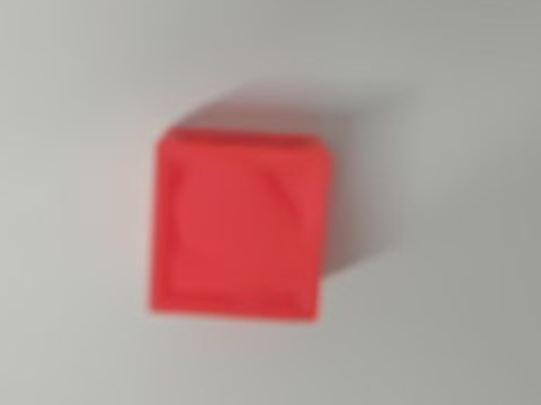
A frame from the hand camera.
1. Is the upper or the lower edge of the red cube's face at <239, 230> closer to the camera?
Upper
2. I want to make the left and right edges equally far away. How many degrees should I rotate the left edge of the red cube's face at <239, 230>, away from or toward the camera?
Turn it away from the camera by 1 degree
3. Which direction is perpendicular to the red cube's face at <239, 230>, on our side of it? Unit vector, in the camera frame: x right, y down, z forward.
[0.05, 0.12, -0.99]
